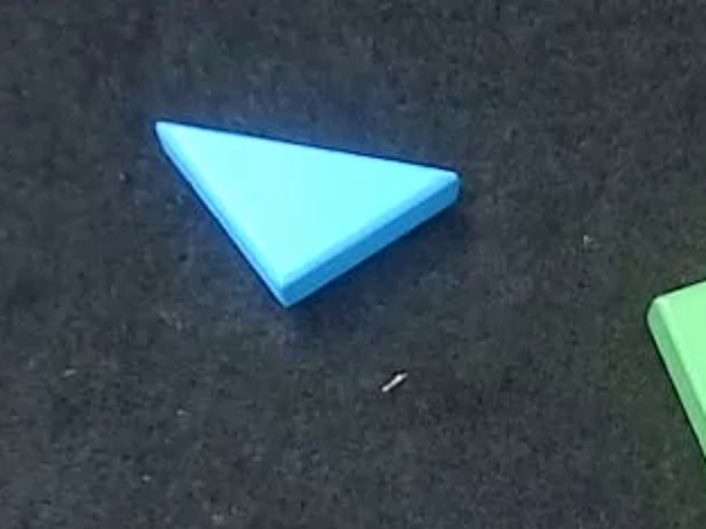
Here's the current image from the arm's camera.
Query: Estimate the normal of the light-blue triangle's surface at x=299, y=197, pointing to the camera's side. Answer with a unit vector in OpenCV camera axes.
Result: [-0.08, -0.48, -0.87]
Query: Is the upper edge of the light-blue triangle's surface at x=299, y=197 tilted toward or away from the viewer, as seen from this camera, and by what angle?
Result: 33° away
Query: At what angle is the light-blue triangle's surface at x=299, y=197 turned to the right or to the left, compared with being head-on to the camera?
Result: 8° left
